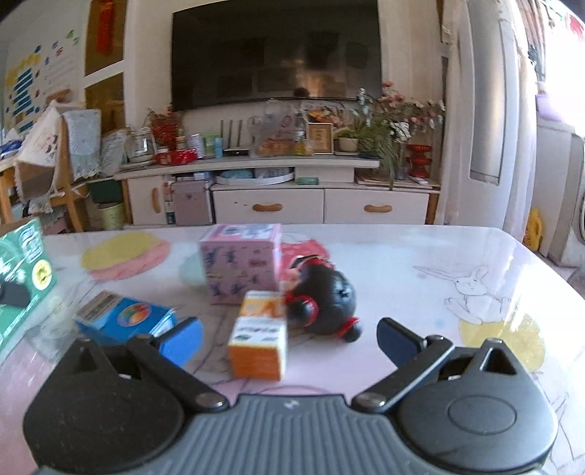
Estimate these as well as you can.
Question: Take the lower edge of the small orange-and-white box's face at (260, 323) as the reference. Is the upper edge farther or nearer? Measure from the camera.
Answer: farther

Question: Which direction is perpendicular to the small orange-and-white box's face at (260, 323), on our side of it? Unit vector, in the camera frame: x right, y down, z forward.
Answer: [-0.01, -0.91, -0.41]

